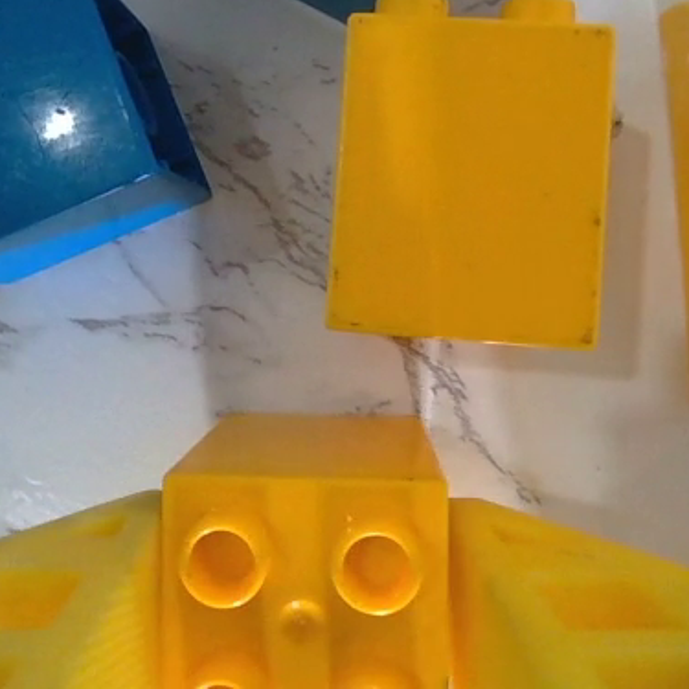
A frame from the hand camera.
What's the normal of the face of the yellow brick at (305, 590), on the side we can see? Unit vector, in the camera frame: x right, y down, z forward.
[-0.01, 0.05, -1.00]

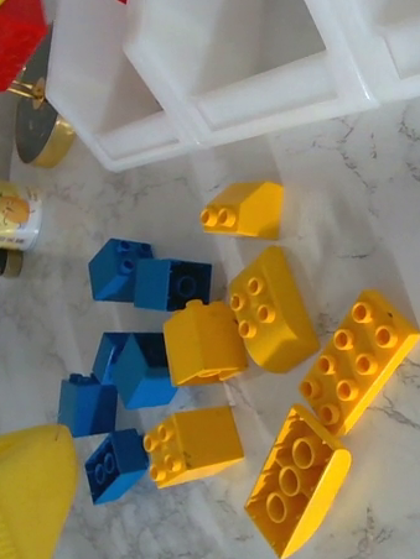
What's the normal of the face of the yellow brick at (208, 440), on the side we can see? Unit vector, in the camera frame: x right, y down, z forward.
[0.55, -0.51, -0.66]

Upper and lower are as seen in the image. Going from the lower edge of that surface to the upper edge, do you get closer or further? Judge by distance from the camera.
Further.

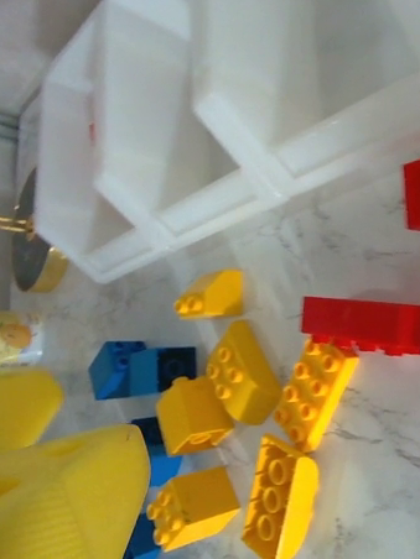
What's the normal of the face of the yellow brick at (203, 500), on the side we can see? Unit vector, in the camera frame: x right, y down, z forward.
[0.44, -0.70, -0.57]

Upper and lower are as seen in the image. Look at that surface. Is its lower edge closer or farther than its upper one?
Closer.

